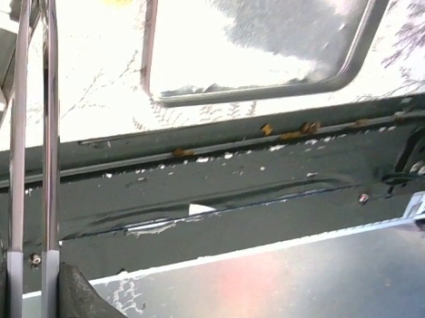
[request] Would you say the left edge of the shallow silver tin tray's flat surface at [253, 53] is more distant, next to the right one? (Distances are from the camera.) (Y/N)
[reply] N
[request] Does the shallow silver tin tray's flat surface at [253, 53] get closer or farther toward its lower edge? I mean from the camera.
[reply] farther
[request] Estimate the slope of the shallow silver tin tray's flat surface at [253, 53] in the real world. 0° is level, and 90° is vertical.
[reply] 1°
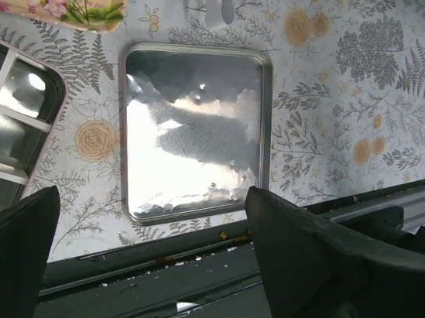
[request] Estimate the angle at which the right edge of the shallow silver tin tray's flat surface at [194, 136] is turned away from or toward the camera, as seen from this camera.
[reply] 31° away
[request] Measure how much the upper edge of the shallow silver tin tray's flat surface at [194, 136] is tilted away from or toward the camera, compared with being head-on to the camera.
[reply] 5° toward
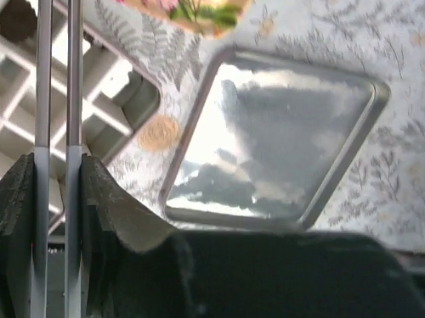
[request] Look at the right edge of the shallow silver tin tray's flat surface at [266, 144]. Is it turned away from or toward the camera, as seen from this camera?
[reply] away
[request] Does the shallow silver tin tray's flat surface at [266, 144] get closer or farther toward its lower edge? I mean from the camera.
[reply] farther
